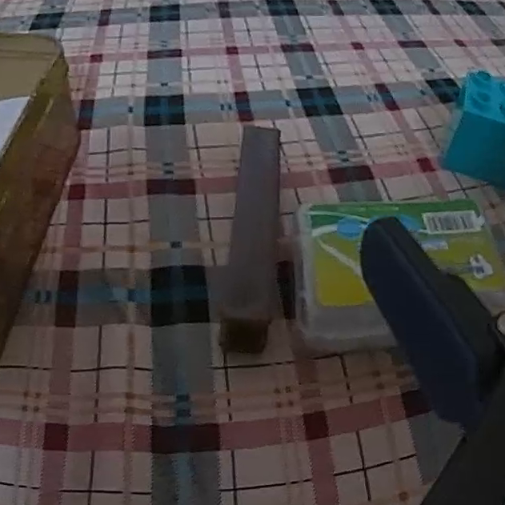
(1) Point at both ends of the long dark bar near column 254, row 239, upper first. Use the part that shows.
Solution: column 262, row 125 and column 242, row 352
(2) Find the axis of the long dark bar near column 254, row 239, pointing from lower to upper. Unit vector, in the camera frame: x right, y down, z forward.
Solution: [0.06, -0.81, 0.58]
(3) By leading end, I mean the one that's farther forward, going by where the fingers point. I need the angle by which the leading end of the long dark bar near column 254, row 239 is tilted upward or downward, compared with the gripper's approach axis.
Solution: Up by 20°.
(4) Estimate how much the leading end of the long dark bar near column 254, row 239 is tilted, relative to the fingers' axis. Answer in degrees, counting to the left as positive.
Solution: -13
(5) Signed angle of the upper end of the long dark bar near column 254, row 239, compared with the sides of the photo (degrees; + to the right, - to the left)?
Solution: 5
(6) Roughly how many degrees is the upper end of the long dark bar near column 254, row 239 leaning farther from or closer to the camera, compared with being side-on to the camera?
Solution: Farther by 39°.
